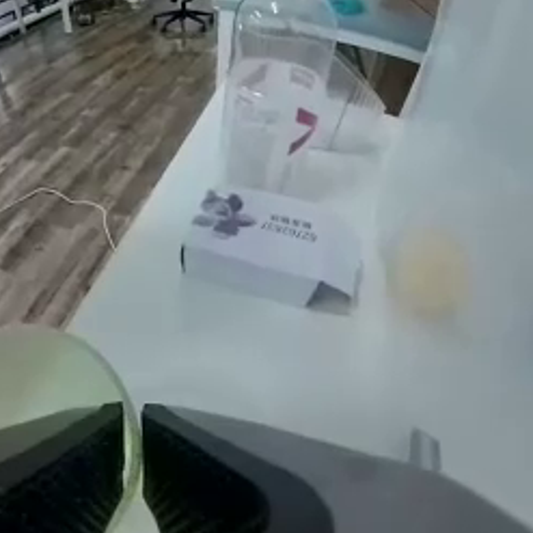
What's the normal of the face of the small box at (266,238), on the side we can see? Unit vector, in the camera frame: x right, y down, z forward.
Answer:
(0.27, -0.52, -0.81)
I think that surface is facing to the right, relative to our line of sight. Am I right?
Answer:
Yes
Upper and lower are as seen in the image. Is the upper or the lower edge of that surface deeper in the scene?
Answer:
The upper edge
